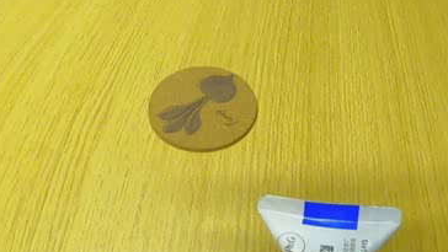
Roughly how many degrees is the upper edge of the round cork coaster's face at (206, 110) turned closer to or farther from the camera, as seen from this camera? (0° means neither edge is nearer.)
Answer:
38° farther from the camera.
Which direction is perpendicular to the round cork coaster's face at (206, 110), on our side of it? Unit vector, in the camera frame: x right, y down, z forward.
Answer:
(0.01, -0.57, -0.82)
